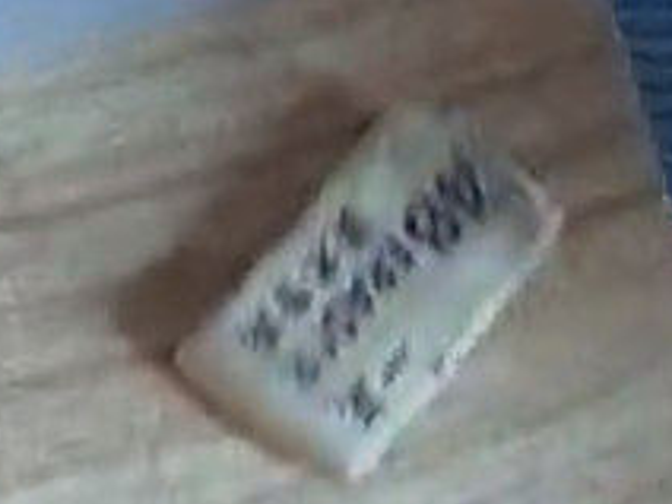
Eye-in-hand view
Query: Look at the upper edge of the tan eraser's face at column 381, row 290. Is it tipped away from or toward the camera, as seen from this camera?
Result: Away from the camera.
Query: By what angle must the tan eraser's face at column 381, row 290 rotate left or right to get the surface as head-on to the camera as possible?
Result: Turn it left by 15°.
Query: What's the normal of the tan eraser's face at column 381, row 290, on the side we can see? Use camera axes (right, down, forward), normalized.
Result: (0.23, -0.24, -0.94)
